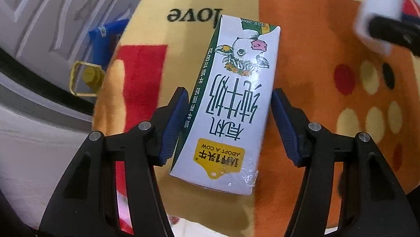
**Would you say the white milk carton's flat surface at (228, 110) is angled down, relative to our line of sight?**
No.

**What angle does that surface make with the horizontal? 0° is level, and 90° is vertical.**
1 degree.

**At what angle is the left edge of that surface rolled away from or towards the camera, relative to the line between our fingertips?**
Towards the camera by 2 degrees.

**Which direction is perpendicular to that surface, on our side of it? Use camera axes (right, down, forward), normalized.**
[-0.06, -0.13, -0.99]

